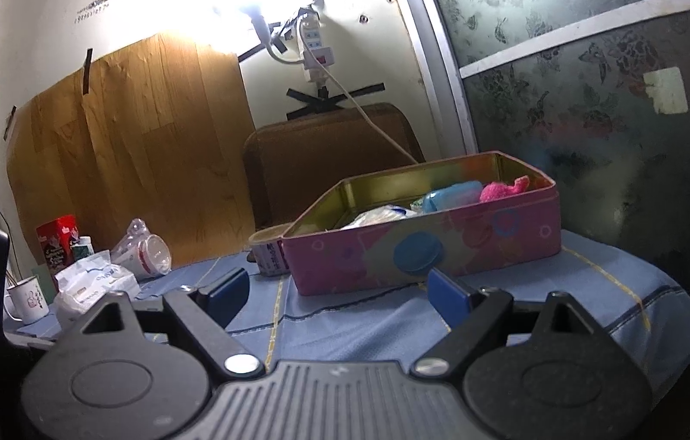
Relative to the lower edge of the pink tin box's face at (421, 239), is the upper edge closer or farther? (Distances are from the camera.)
closer

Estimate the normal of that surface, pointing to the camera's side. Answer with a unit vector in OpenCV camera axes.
[-0.22, 0.31, -0.92]

